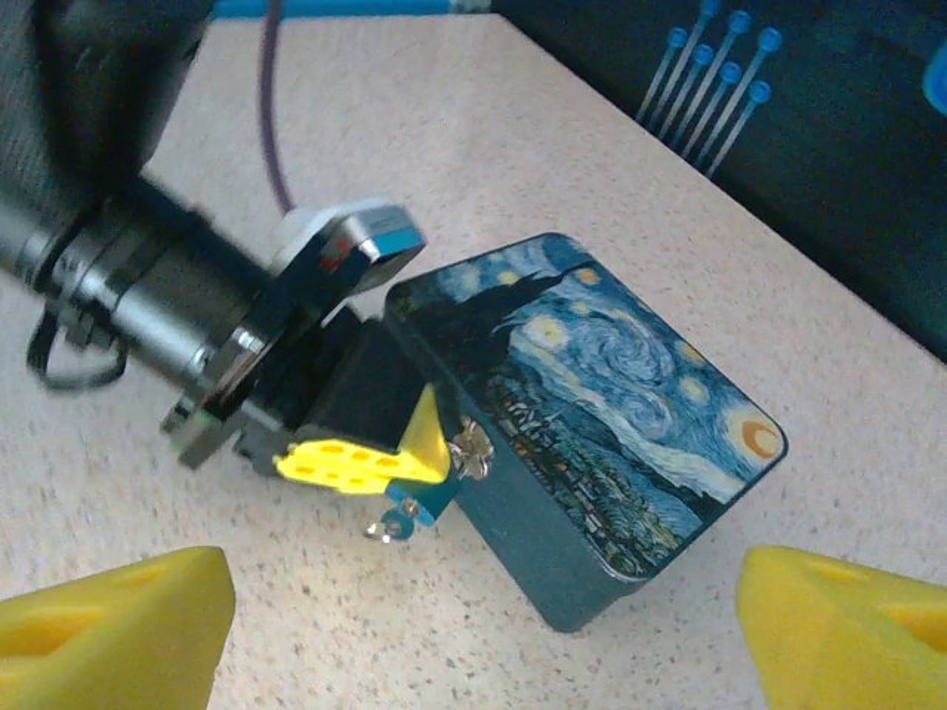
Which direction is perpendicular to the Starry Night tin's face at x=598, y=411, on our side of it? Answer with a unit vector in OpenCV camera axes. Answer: (0.21, -0.63, -0.74)
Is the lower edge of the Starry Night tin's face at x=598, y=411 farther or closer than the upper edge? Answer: Closer
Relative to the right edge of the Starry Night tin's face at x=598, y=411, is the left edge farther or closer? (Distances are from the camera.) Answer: Closer
